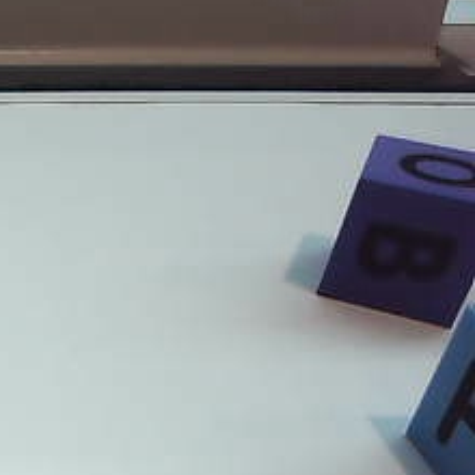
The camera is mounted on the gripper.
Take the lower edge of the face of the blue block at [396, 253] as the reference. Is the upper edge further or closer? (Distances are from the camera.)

closer

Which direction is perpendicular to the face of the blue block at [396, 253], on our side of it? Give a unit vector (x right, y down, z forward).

(-0.20, 0.39, -0.90)

